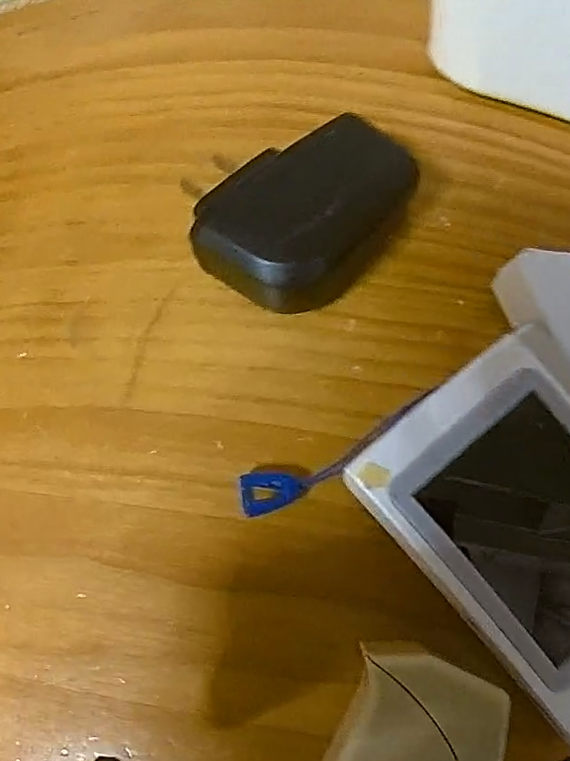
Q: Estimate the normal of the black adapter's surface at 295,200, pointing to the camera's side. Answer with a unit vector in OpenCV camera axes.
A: (-0.04, -0.35, -0.94)
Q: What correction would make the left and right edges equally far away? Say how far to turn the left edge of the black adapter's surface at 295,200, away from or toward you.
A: turn it toward me by 1°
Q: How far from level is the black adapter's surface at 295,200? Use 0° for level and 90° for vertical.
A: 3°
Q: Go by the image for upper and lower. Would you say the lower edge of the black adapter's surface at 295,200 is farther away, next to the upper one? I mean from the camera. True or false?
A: false
